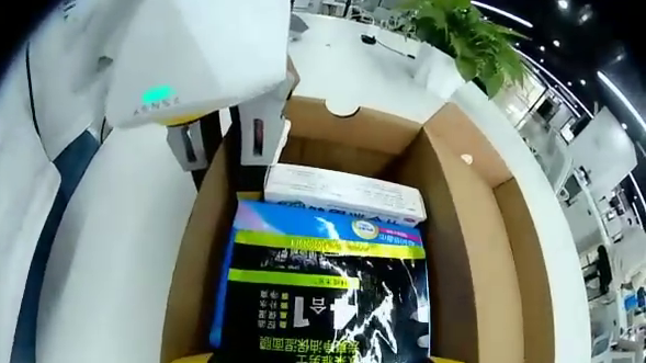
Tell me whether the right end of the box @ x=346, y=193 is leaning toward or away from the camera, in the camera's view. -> away from the camera
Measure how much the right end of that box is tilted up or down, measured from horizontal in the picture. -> 12 degrees down
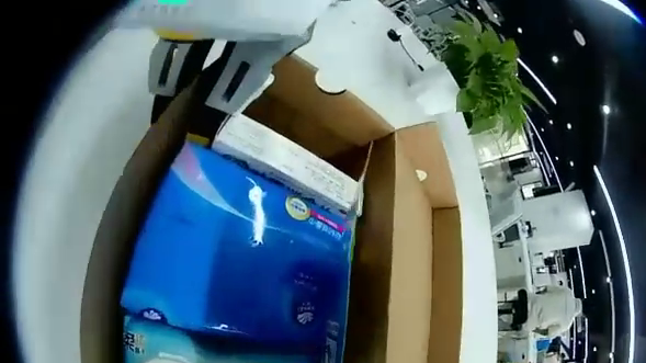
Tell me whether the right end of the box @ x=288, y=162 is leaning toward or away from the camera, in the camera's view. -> away from the camera
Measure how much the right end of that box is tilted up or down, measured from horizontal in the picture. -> 29 degrees down
